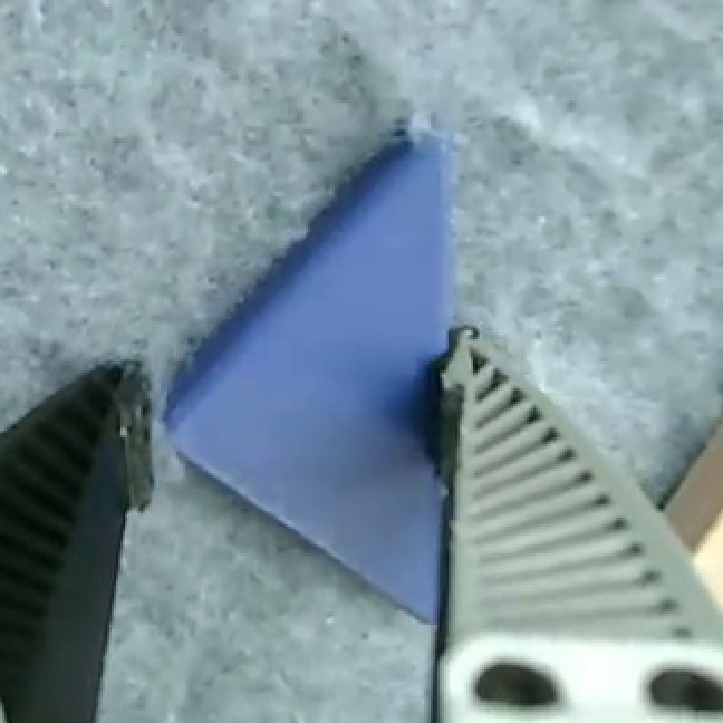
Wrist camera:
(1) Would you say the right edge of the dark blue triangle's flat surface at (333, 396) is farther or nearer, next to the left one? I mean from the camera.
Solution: farther
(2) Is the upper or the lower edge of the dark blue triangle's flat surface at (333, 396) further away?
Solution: the lower edge
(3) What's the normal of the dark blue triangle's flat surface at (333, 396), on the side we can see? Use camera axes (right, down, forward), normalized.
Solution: (0.18, 0.44, -0.88)
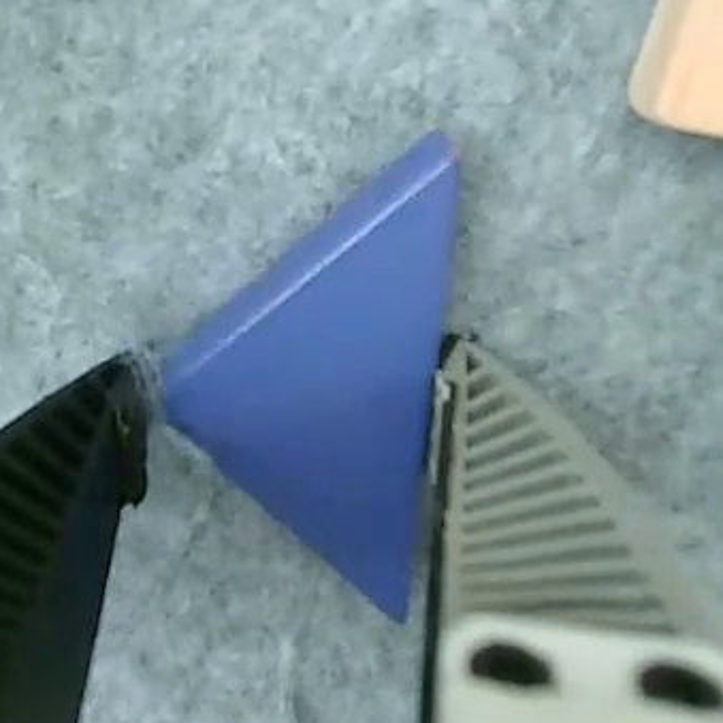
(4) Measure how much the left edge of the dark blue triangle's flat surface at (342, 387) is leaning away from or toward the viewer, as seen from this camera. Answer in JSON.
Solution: {"direction": "toward", "degrees": 6}
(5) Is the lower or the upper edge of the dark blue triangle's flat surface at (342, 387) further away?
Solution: the lower edge
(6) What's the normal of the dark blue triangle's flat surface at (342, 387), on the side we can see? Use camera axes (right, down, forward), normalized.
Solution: (0.10, 0.52, -0.85)
